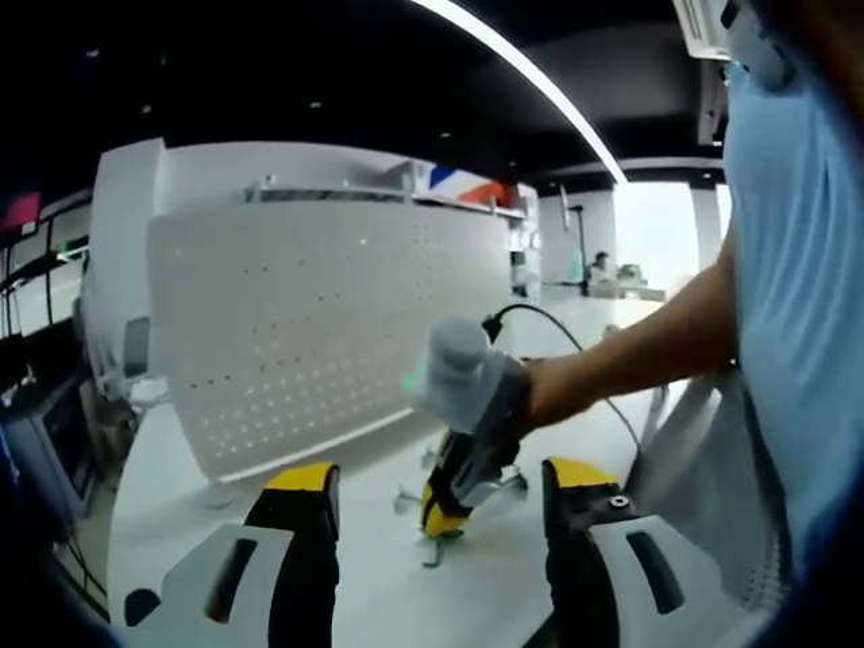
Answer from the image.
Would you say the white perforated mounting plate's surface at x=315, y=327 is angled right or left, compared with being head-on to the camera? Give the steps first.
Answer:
Normal (right, down, forward): [0.67, 0.10, -0.74]
Result: right
